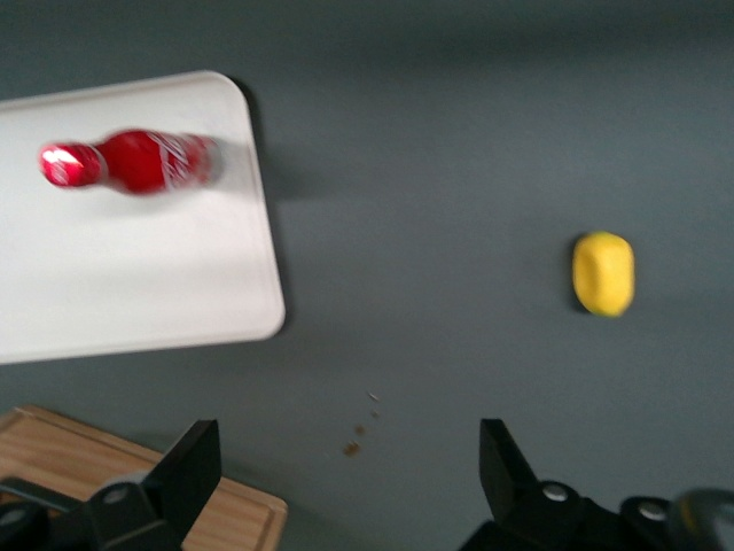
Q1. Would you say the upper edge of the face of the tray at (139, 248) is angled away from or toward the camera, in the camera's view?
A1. Toward.

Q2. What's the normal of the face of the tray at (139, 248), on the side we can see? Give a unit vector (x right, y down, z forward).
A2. [-0.07, 0.25, -0.97]

